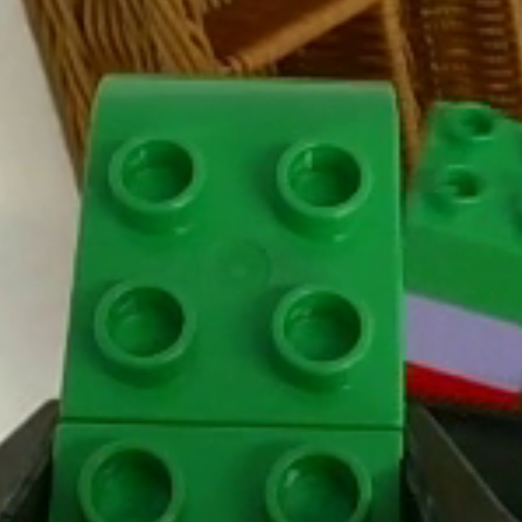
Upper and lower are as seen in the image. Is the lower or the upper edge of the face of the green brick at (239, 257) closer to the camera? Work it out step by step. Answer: Normal (right, down, forward): x=0.00, y=-0.44, z=-0.90
Result: The lower edge.
